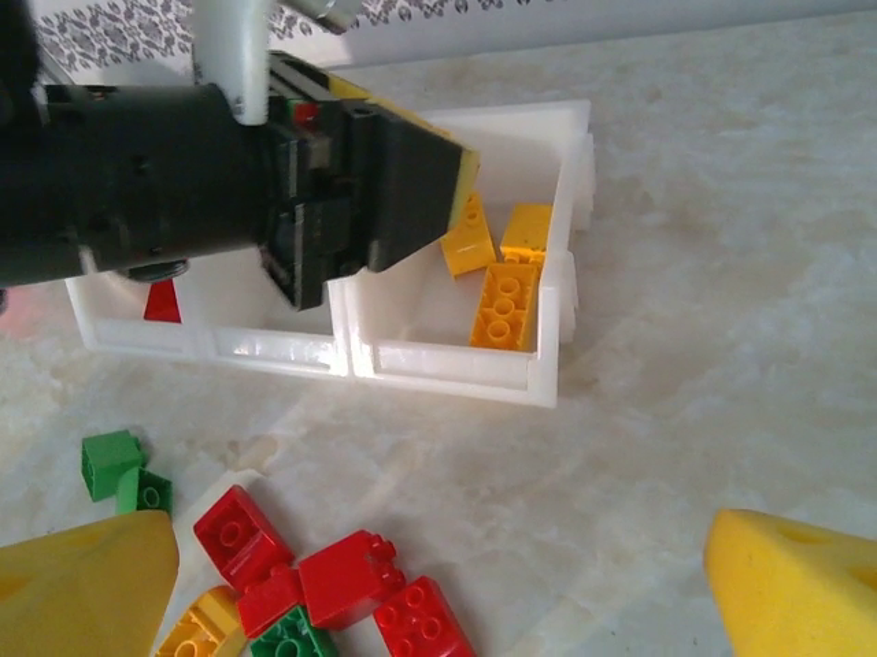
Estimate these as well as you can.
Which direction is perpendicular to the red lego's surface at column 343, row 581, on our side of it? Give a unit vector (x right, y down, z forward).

x=-0.28, y=-0.54, z=-0.79

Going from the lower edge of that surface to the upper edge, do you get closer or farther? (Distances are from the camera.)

Farther.

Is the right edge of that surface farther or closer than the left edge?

Closer.

